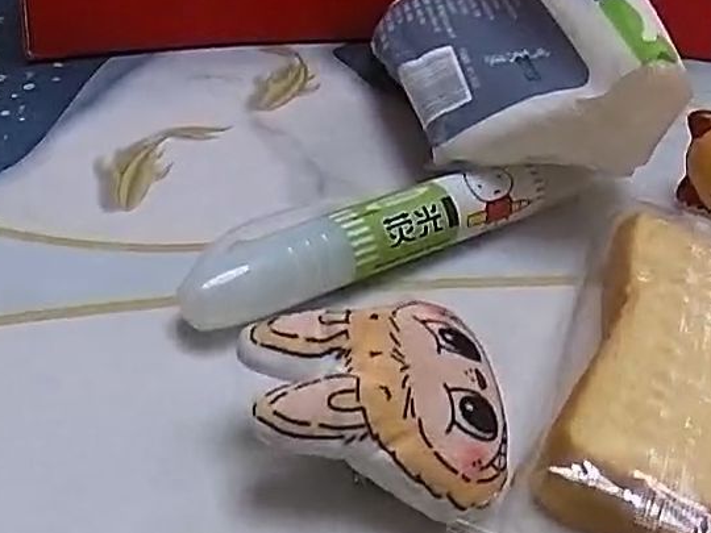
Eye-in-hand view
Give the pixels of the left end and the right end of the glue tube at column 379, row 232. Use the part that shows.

column 176, row 305 and column 585, row 169

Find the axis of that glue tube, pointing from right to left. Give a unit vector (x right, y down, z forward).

[-0.82, 0.30, -0.49]

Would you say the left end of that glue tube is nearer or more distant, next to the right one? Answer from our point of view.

Nearer.

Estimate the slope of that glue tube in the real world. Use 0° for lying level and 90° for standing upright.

1 degree.

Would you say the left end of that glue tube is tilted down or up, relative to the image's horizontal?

Down.

